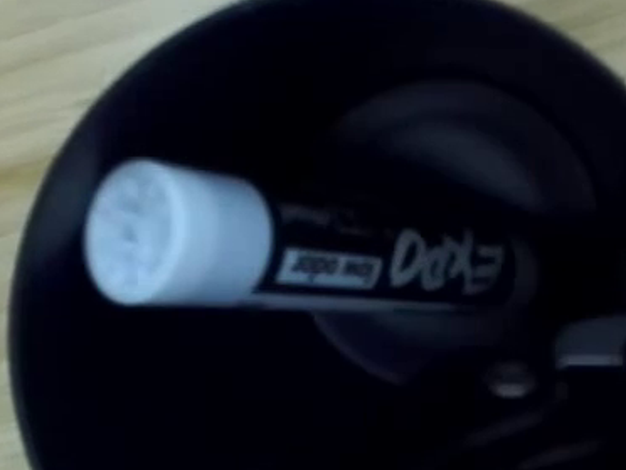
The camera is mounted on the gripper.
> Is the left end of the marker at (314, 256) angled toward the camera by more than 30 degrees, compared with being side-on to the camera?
Yep
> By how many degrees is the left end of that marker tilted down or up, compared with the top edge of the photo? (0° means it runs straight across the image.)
5 degrees up
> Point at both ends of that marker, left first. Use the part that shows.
(83, 235) and (534, 275)
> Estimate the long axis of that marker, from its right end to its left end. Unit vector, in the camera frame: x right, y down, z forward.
(-0.65, -0.07, -0.76)
